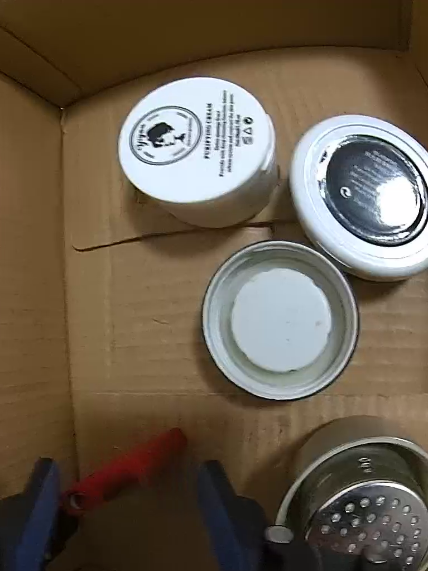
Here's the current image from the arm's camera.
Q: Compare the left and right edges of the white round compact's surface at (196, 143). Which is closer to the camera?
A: right
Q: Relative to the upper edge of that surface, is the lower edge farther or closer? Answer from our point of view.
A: closer
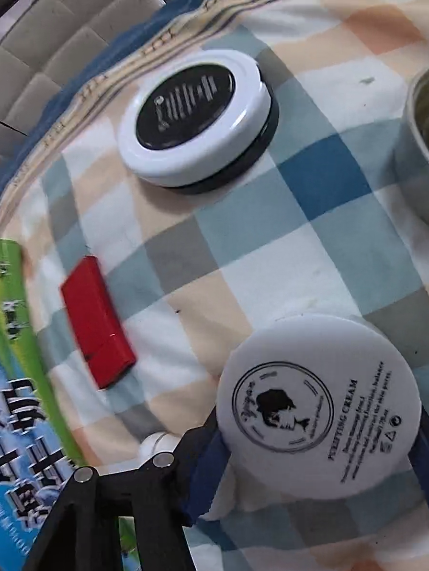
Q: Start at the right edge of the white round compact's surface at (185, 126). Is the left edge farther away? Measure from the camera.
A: yes
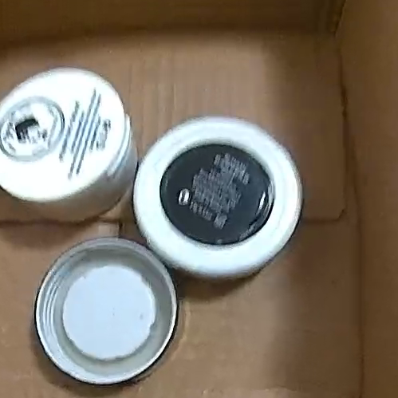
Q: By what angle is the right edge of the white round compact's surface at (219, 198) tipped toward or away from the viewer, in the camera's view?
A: 0°
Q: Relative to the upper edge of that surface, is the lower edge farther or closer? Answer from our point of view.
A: closer
